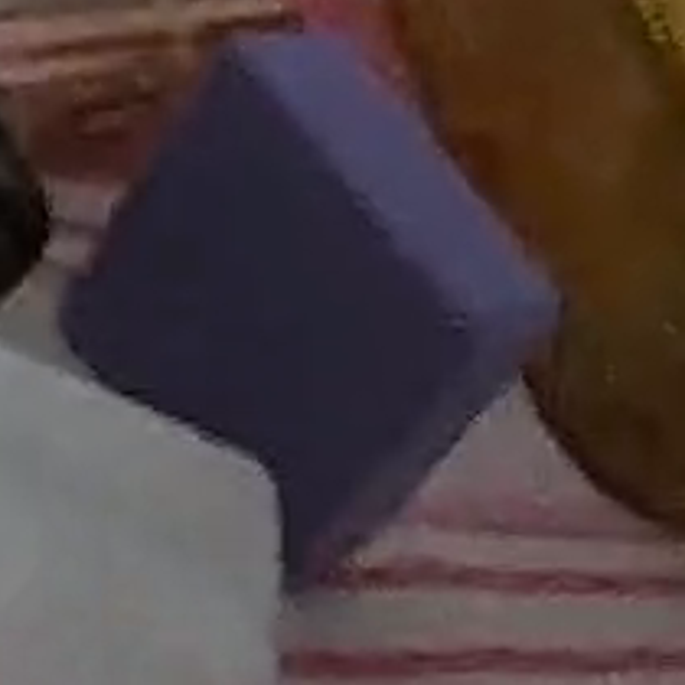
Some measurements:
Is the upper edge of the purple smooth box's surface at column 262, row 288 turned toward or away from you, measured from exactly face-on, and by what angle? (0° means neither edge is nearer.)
Toward me by 9°.
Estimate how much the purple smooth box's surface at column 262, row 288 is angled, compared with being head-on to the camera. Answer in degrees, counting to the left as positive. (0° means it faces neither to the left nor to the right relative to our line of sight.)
35
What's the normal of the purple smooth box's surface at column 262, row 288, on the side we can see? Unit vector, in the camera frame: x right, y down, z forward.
[-0.53, 0.15, -0.83]
